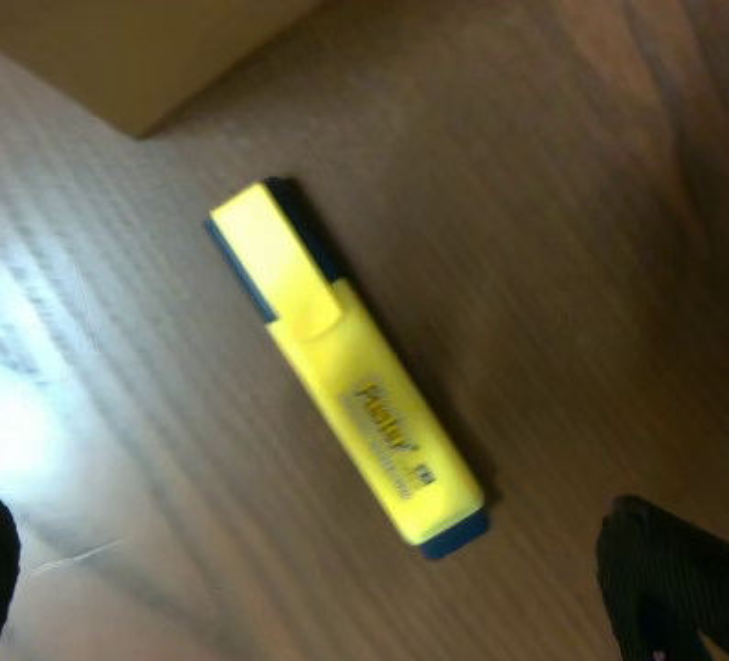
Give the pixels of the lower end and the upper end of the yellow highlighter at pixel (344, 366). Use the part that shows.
(458, 548) and (236, 195)

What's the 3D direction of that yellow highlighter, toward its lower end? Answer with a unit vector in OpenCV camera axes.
x=0.52, y=0.84, z=0.16

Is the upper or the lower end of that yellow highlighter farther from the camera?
Lower.

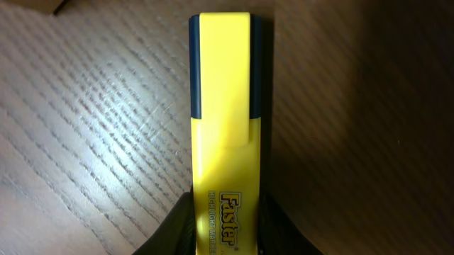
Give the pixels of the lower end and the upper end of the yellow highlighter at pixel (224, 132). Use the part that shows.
(227, 254) and (221, 12)

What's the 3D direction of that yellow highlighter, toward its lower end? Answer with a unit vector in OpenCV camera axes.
x=0.02, y=0.99, z=0.15

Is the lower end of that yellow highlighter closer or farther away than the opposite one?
Farther away.

